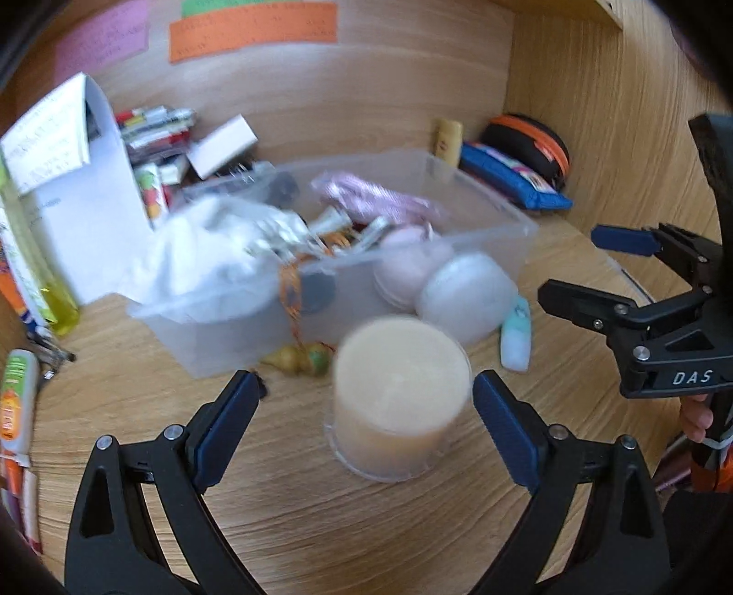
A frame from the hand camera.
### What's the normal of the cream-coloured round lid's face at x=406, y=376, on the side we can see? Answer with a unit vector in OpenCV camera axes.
(0.05, -0.72, -0.69)

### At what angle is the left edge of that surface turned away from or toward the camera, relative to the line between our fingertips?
toward by 2 degrees

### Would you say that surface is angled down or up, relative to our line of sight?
up

